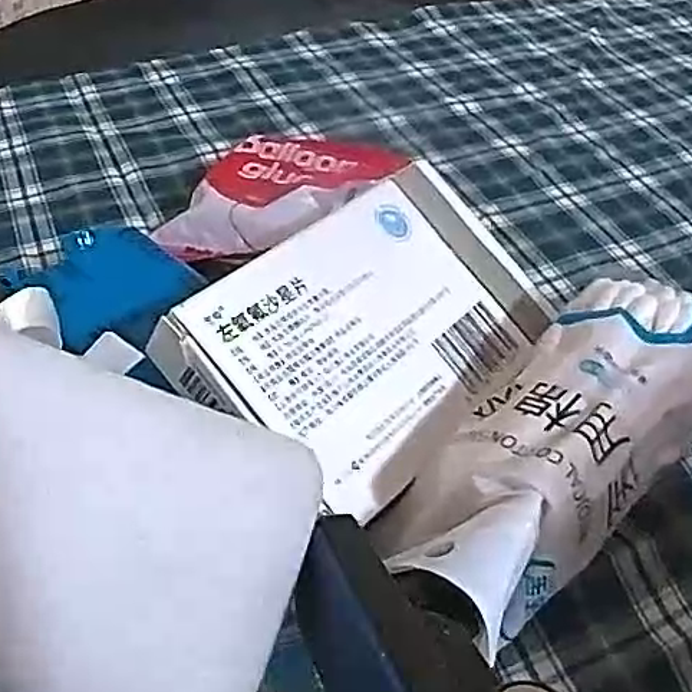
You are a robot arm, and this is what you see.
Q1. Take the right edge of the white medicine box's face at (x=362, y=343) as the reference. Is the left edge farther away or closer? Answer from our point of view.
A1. Closer

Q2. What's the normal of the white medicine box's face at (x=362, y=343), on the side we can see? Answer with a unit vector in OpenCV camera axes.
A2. x=0.46, y=-0.46, z=-0.76

